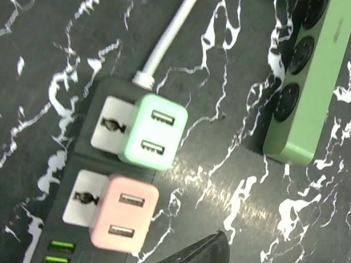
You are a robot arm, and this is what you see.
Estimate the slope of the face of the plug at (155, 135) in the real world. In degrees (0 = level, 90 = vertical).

1 degree

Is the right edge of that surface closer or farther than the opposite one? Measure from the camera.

farther

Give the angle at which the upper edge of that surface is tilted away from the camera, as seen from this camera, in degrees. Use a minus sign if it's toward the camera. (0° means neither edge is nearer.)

3

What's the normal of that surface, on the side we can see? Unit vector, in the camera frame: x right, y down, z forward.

(0.20, -0.07, -0.98)

